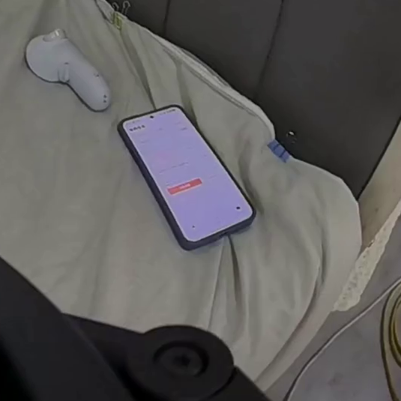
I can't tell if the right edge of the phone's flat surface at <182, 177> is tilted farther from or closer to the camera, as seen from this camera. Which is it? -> farther from the camera
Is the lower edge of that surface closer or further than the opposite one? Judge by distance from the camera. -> closer
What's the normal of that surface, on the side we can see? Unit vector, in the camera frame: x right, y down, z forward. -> [0.25, -0.60, -0.76]
